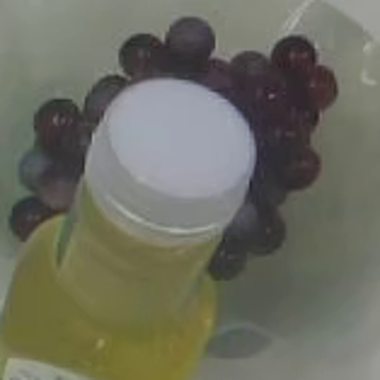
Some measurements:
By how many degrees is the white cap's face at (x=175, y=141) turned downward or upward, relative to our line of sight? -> 34° upward.
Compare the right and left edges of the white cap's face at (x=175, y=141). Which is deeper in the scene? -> The right edge.
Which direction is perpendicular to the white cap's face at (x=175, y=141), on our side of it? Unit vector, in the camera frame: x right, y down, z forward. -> [0.24, -0.50, -0.83]
